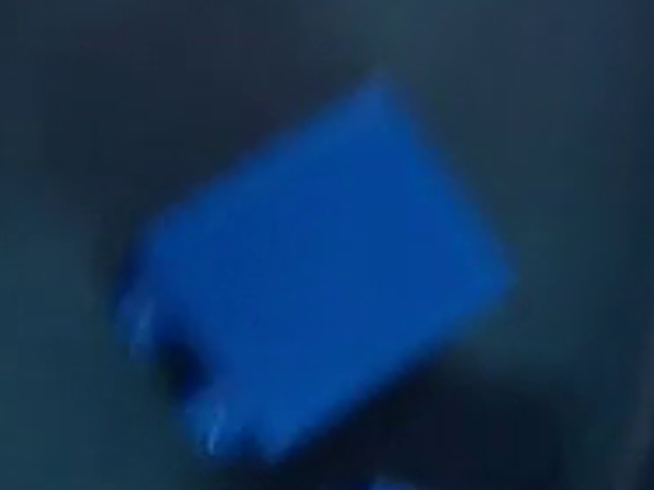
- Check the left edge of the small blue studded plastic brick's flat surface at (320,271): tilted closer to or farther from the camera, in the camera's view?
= Closer.
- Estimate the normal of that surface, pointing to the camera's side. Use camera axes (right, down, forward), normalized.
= [0.17, -0.16, -0.97]
